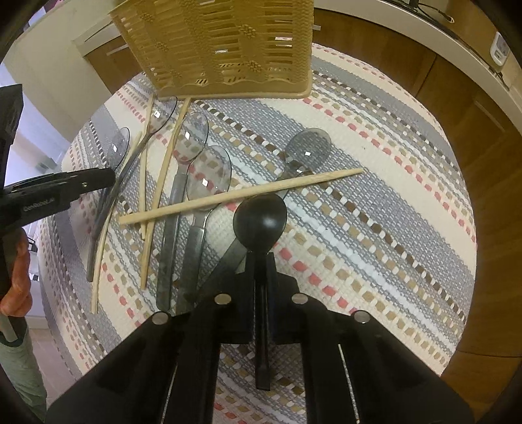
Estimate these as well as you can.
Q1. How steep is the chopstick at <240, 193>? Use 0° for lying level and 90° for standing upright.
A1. 1°

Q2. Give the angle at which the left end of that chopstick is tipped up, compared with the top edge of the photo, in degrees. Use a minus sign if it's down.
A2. -12

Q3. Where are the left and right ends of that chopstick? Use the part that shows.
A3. <119, 223> and <363, 170>

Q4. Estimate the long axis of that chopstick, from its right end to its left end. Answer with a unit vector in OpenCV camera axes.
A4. (-0.98, 0.20, 0.03)

